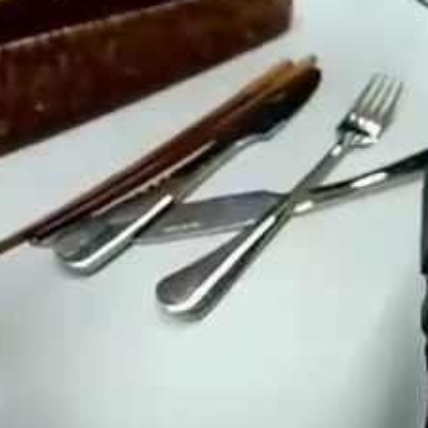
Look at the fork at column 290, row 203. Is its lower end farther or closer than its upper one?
Closer

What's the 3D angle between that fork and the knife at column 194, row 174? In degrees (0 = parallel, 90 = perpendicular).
3°

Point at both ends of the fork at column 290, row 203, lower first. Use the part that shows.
column 168, row 311 and column 396, row 79

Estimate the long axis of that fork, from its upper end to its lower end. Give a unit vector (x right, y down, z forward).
(-0.65, 0.52, -0.56)

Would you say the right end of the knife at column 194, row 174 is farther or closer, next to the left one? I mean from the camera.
Farther

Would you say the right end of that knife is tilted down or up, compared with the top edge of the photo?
Up

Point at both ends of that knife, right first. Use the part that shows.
column 319, row 72 and column 61, row 261

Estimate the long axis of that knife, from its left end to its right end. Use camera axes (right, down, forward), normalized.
(0.61, -0.55, 0.57)

